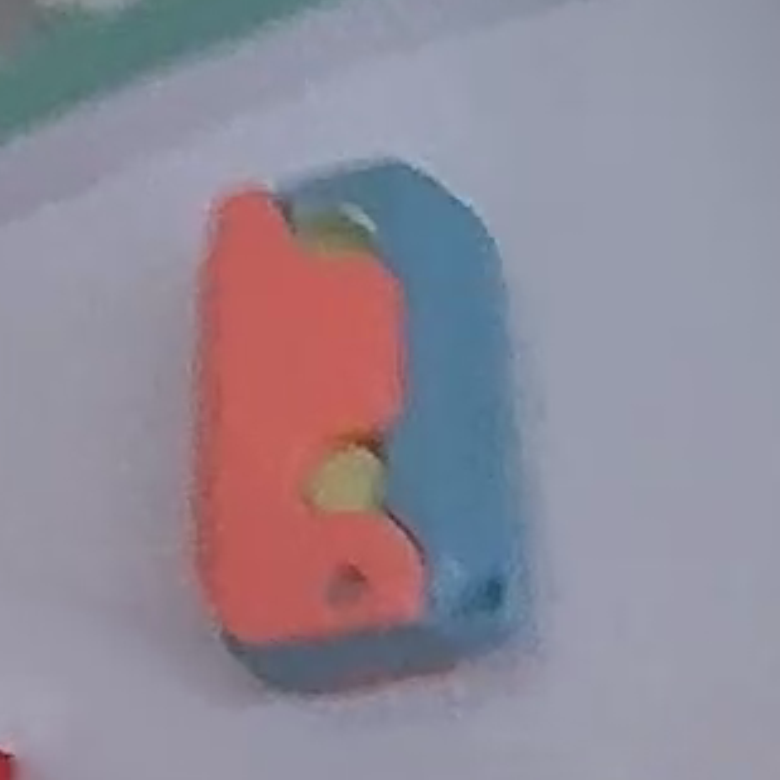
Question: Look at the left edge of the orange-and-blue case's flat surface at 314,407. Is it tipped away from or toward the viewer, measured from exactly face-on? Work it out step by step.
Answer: Normal (right, down, forward): (-0.26, -0.50, -0.83)
Result: away

